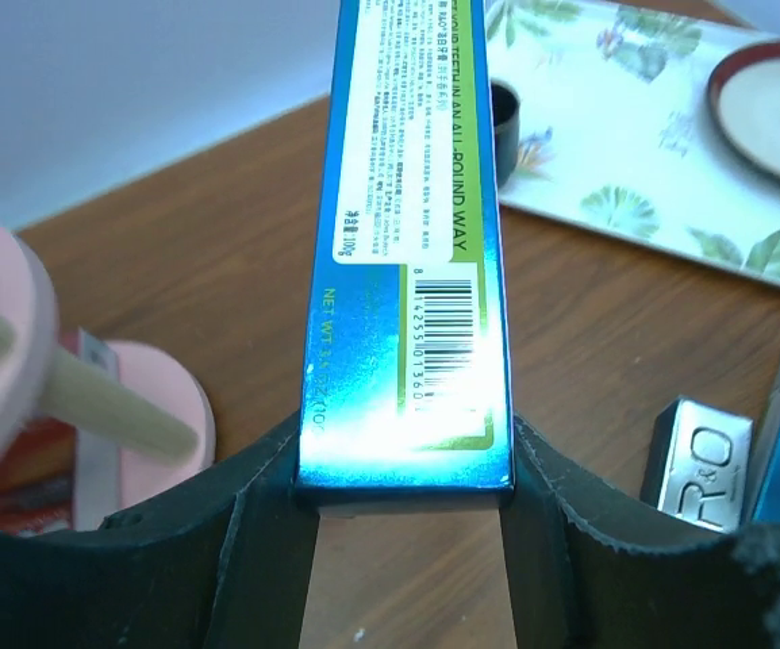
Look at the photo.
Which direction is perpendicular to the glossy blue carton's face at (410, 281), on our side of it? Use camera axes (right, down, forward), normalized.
(-0.06, -0.40, -0.91)
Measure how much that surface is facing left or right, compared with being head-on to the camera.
Left by 2°
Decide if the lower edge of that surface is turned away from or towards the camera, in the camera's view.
Towards
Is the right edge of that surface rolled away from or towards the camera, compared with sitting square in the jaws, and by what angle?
Away by 1°
